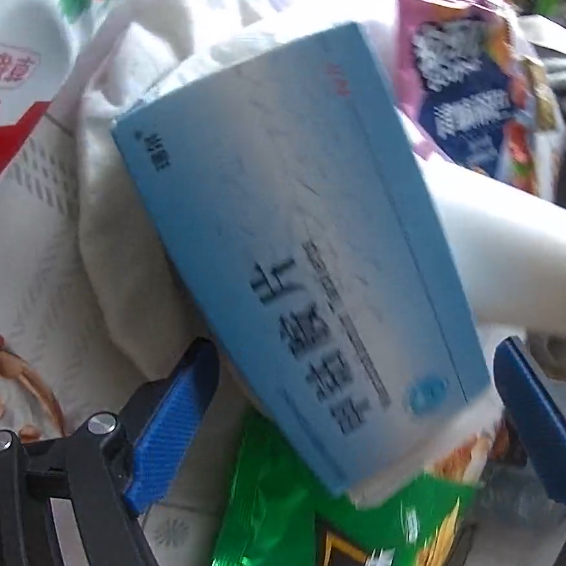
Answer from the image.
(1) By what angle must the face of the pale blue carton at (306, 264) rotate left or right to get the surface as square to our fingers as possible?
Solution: turn it 22° left
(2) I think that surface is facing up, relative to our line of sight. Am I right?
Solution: no
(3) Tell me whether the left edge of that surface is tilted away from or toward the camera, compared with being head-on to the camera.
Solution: toward the camera
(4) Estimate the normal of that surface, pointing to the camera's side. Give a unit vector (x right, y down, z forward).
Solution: [0.21, 0.19, -0.96]
